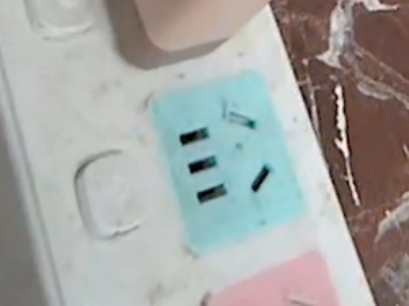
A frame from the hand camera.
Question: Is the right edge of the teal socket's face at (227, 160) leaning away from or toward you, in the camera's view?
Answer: Away from me

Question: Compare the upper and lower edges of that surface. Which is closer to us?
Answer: The lower edge

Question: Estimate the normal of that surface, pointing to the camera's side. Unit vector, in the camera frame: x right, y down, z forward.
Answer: [0.50, -0.31, -0.81]

